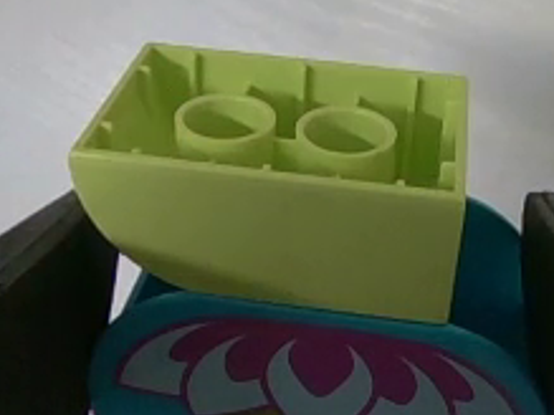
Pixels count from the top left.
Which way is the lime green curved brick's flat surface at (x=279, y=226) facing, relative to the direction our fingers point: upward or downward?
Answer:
up
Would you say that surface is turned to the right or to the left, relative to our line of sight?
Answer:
left
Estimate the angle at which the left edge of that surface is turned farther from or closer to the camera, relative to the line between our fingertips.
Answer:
farther by 9 deg
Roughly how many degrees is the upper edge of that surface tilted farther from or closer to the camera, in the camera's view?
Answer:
closer by 42 deg
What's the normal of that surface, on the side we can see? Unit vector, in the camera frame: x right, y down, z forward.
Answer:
x=-0.23, y=0.64, z=-0.74
